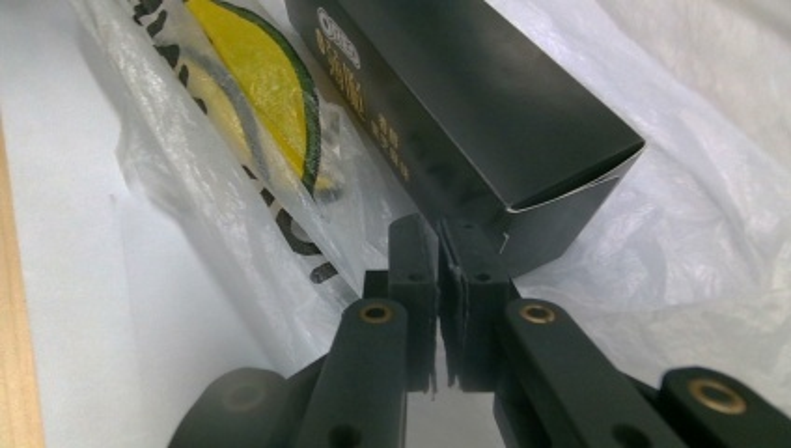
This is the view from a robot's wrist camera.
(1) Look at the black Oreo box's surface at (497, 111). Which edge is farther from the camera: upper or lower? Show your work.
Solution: Normal (right, down, forward): [-0.05, -0.48, -0.88]
Result: The upper edge.
